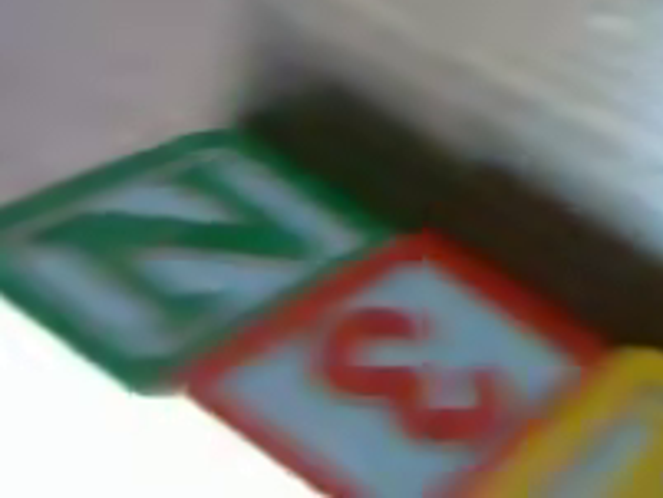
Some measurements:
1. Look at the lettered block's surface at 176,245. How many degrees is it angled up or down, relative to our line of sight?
up by 46 degrees
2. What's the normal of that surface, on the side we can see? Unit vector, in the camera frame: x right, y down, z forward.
[-0.01, -0.71, -0.70]
